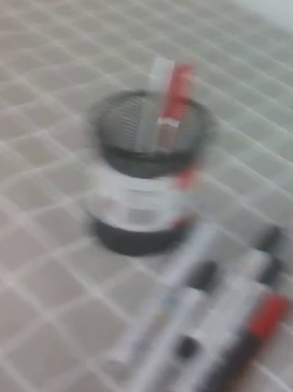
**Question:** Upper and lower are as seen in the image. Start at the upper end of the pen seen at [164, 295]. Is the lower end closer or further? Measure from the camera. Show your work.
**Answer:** Ends: lower [114, 376]; upper [210, 221]
Axis, upper to lower (right, down, forward): (-0.43, 0.54, -0.73)
Result: closer

